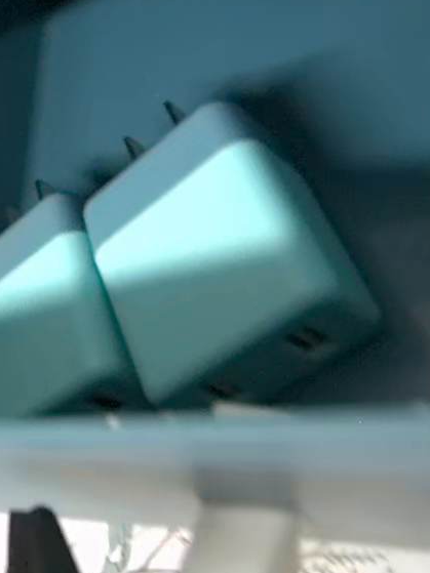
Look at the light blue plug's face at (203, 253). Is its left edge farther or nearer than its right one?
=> farther
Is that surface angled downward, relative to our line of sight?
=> no
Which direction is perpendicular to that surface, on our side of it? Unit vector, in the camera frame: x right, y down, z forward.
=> (-0.48, -0.12, -0.87)
